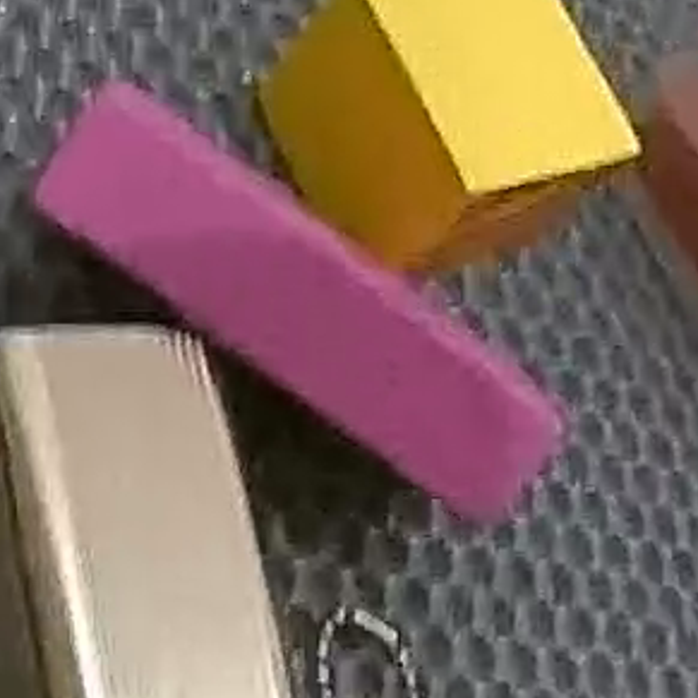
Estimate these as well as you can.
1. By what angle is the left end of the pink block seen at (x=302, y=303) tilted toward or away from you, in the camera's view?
6 degrees toward me
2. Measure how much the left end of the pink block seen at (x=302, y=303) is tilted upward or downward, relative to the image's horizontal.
39 degrees upward
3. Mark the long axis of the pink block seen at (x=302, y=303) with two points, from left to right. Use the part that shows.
(x=72, y=123) and (x=526, y=490)
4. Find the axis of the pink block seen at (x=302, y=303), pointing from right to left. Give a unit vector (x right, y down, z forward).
(-0.77, -0.62, -0.15)
